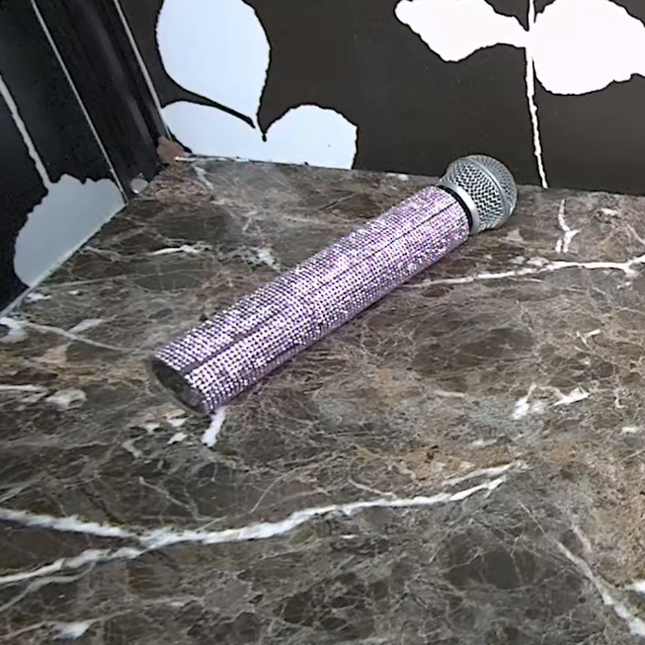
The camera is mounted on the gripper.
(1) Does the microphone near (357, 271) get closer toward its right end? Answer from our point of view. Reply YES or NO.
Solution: NO
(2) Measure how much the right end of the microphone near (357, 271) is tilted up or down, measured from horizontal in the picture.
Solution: 33 degrees up.
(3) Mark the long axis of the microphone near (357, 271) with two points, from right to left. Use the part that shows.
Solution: (509, 173) and (170, 392)
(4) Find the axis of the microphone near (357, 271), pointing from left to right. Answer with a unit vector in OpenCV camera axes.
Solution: x=0.73, y=-0.57, z=0.39
